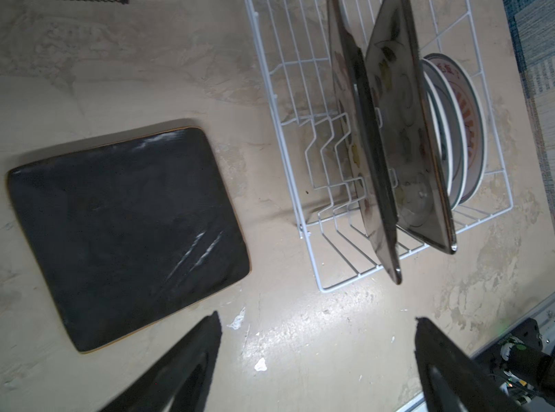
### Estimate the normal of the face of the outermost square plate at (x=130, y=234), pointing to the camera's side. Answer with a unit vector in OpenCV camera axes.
x=0.17, y=-0.02, z=-0.98

